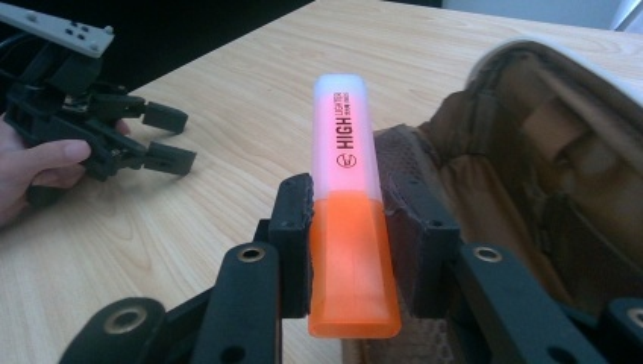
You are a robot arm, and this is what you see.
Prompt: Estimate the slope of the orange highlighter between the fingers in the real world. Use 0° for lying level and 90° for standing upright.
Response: 7°

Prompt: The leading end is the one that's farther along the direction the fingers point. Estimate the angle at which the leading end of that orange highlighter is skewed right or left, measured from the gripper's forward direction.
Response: right by 1°

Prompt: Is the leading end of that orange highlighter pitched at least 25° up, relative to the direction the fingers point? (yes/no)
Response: yes

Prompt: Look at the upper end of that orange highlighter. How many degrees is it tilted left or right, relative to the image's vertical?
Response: left by 2°

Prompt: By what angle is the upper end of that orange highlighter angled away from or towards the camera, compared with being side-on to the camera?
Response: away by 41°

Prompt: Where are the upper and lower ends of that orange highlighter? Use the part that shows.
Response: (x=341, y=74) and (x=352, y=338)

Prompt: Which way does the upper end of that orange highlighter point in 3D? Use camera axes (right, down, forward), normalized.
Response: x=0.01, y=-0.79, z=0.62

